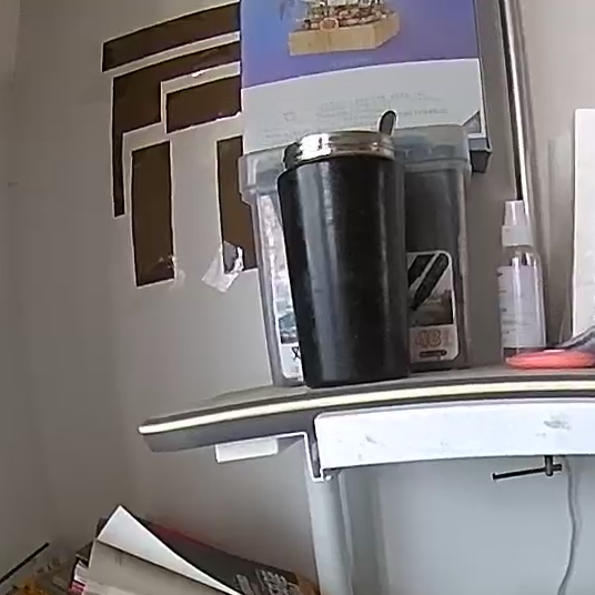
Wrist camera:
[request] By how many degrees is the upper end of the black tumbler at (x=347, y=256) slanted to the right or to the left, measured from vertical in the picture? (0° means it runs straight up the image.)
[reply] 4° to the left
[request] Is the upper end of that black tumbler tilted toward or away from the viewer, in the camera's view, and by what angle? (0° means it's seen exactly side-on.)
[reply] 6° away from the viewer
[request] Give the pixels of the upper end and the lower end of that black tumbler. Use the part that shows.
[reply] (x=339, y=131) and (x=357, y=383)
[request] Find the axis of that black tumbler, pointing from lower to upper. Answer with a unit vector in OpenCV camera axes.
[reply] (-0.11, -0.99, 0.05)
